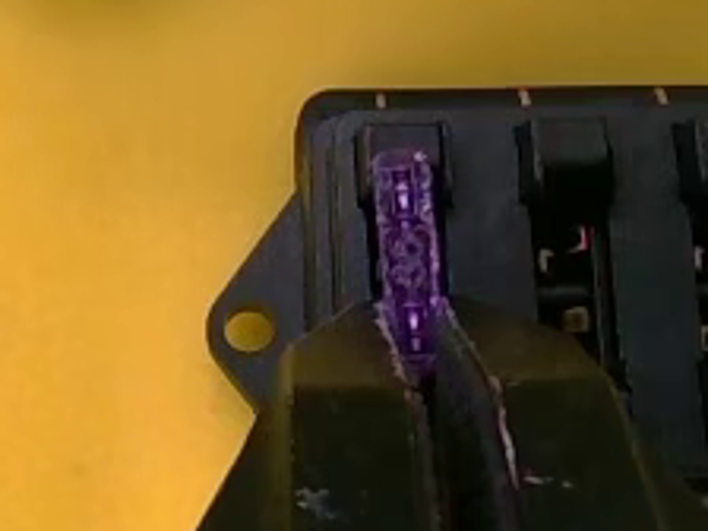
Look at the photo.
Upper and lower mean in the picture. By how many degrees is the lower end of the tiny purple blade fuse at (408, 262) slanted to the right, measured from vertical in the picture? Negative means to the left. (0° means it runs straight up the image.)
4
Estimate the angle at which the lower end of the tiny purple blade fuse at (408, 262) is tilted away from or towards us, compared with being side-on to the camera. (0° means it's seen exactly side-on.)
towards by 40°
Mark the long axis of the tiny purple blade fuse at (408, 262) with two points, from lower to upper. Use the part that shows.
(415, 374) and (400, 151)
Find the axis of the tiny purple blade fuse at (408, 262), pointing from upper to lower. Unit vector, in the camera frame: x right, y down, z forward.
(0.02, 0.77, -0.64)
